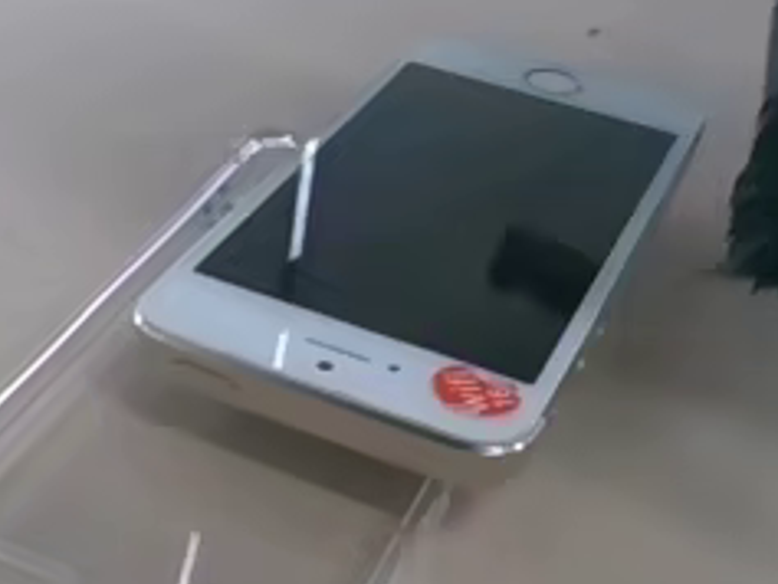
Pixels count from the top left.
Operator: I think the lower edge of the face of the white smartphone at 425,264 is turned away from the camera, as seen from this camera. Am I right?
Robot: No
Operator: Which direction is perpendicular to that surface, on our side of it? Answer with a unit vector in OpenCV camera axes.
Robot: x=0.17, y=-0.84, z=-0.51
